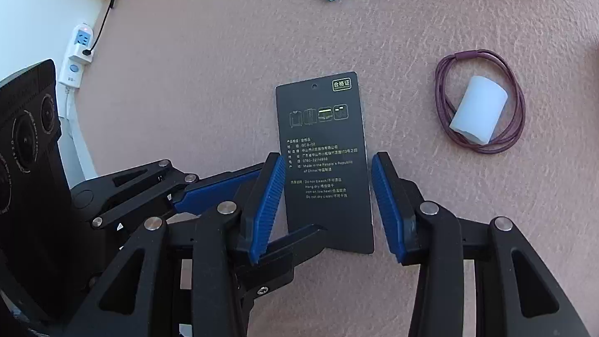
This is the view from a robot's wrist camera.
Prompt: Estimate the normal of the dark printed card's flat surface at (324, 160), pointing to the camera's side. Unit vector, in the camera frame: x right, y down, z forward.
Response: [-0.43, 0.05, -0.90]

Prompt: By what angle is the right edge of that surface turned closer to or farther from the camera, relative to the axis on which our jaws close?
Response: 20 degrees closer

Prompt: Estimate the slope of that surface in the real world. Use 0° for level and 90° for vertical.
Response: 0 degrees

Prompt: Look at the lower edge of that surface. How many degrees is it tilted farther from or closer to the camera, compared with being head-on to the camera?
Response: 1 degree farther

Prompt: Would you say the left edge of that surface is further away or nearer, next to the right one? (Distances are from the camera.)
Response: further away

